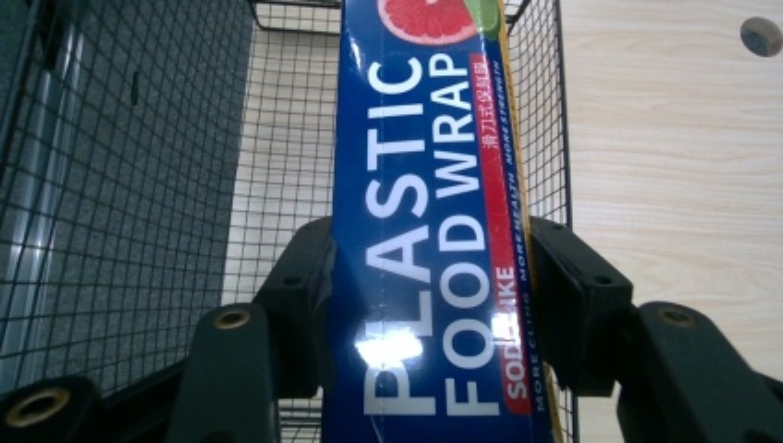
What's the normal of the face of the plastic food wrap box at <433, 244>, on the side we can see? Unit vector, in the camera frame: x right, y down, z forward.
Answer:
[-0.09, -0.33, -0.94]
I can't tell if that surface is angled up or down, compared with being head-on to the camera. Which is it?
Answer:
up
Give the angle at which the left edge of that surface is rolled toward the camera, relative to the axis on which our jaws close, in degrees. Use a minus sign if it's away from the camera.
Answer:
-5
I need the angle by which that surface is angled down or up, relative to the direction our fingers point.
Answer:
up by 38 degrees
